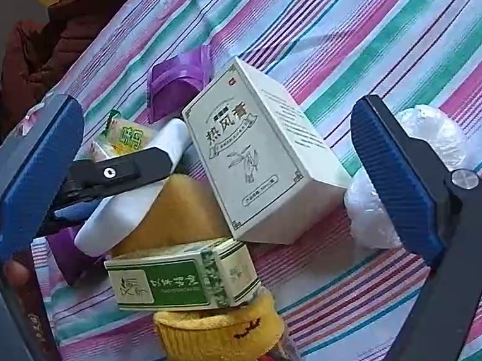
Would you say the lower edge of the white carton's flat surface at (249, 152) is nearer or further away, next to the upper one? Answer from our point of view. nearer
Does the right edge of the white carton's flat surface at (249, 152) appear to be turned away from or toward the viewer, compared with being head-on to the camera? toward the viewer
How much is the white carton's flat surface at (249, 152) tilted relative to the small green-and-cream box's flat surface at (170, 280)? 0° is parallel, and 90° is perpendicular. 22°
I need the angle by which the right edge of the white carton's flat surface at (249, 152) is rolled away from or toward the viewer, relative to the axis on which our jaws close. 42° toward the viewer
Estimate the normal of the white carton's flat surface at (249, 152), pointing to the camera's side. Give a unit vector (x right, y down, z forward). [-0.63, -0.18, -0.76]
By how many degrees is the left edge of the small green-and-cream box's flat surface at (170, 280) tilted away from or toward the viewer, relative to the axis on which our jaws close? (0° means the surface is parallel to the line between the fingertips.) 28° away from the viewer
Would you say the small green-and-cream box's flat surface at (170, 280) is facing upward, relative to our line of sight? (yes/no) no
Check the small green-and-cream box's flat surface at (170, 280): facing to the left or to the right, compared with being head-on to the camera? to the left
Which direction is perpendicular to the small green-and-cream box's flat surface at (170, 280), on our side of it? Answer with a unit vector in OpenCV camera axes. [-0.40, 0.07, -0.91]
